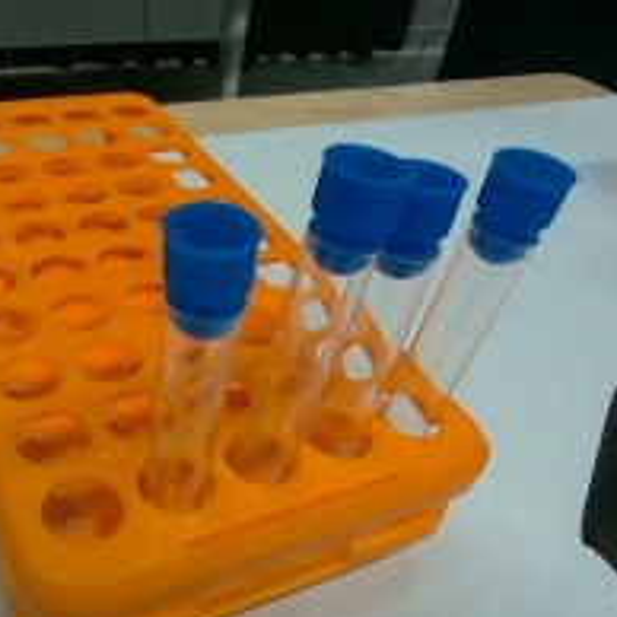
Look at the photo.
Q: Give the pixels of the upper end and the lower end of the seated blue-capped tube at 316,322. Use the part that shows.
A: 378,150 and 258,482
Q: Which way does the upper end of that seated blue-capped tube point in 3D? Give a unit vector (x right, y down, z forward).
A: [0.24, -0.74, -0.63]
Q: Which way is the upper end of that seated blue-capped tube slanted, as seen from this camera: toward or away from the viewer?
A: Toward the viewer.
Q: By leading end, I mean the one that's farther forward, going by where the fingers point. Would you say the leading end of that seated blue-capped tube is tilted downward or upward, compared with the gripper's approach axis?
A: Downward.
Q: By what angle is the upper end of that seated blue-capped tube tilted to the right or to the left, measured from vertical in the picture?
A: To the right by 20°.
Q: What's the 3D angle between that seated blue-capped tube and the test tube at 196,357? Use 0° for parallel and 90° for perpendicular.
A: 2°.
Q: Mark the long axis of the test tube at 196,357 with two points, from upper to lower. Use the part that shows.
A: 221,202 and 171,509
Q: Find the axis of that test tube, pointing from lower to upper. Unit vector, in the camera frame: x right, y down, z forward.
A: [0.22, -0.73, -0.65]
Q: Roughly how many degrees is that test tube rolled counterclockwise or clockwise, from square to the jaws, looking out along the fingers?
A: Clockwise by 6°.
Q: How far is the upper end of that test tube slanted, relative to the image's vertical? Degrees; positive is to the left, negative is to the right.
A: -9
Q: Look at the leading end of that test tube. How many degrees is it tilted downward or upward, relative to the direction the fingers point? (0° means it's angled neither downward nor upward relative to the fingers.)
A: Downward by 59°.
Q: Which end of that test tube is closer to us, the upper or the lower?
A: The upper end.
